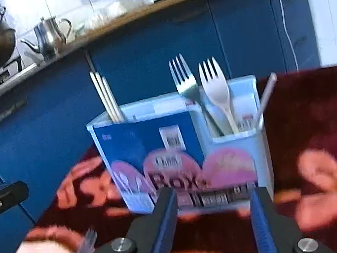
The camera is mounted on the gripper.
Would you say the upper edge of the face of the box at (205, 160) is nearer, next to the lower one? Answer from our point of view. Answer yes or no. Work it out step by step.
Normal (right, down, forward): (-0.23, 0.42, -0.88)
Result: Yes
